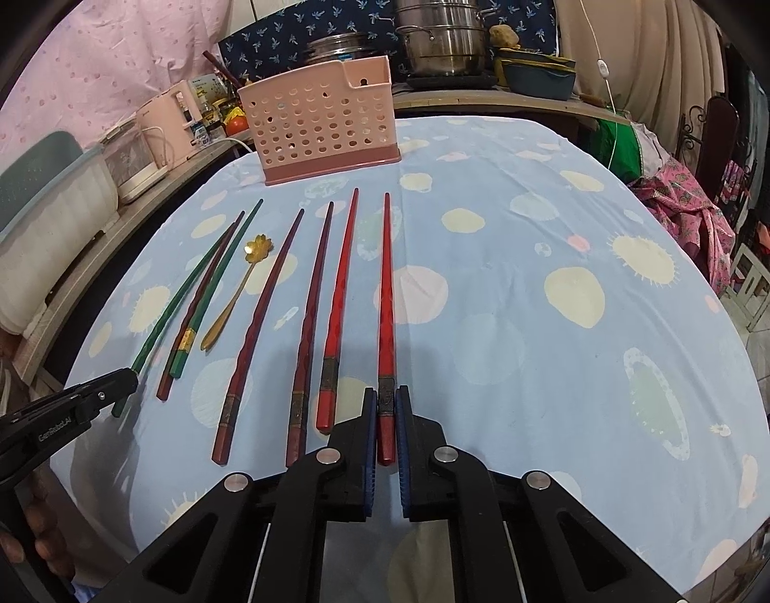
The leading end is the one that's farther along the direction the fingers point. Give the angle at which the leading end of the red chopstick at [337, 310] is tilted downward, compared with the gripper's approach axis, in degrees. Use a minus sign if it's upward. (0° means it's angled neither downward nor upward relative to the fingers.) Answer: -36
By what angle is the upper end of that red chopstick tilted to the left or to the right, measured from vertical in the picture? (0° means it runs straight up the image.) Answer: to the right by 8 deg
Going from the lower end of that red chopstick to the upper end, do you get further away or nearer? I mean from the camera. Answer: further away
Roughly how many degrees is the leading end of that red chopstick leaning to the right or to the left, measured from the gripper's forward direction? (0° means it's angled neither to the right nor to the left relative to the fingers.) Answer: to the left by 1 deg
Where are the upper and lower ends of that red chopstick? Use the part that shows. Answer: [356, 188] and [324, 434]
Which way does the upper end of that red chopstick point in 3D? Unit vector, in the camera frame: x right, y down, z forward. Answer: [-0.01, -0.72, 0.69]
